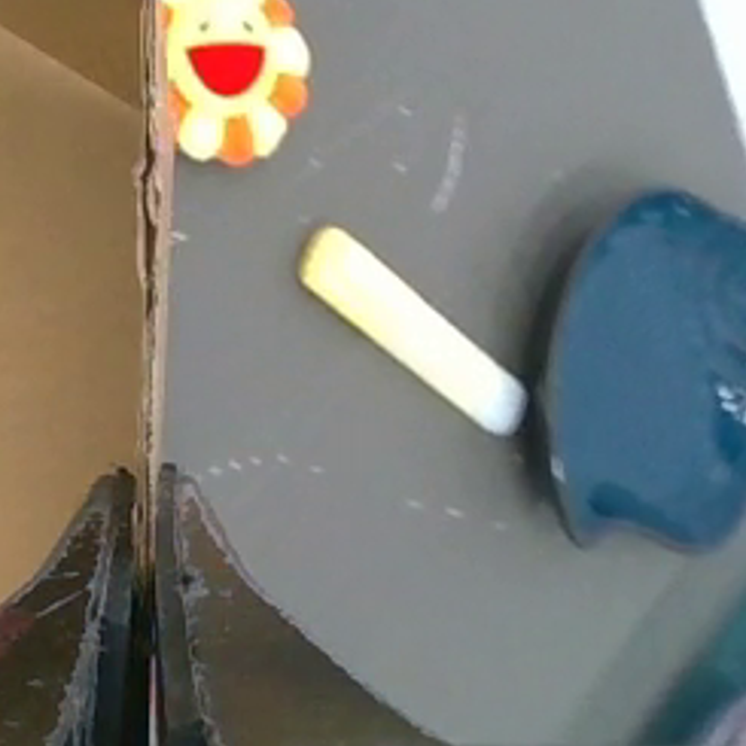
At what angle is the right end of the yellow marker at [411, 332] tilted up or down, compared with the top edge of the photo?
down by 40 degrees

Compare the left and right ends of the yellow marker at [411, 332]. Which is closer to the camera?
the left end

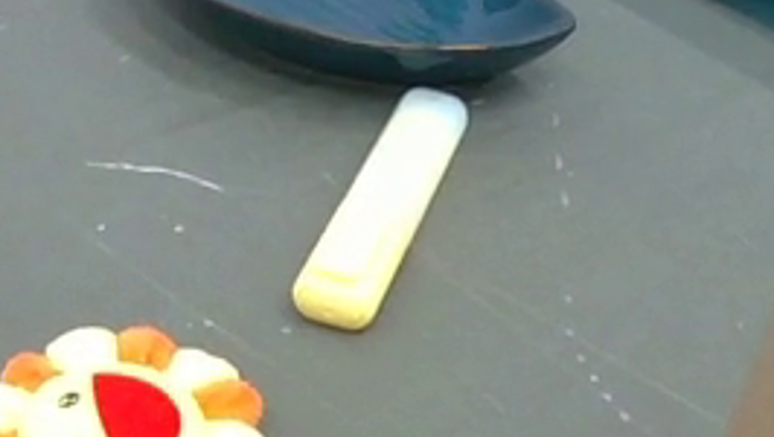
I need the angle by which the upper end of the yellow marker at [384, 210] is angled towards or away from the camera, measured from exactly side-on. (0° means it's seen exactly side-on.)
away from the camera by 54 degrees

